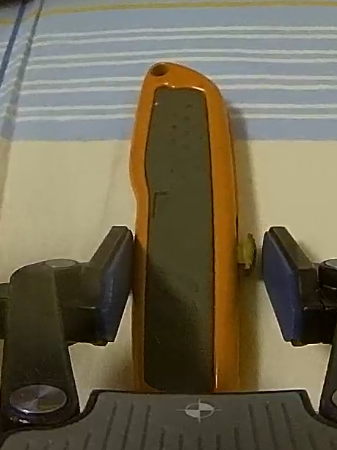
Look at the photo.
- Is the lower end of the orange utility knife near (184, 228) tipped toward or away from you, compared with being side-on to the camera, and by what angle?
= 30° toward me
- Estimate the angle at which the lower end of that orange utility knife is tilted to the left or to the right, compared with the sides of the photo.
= 0°
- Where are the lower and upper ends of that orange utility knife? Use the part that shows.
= (185, 393) and (184, 62)
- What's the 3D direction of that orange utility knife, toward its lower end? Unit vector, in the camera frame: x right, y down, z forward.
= x=-0.02, y=0.89, z=-0.46
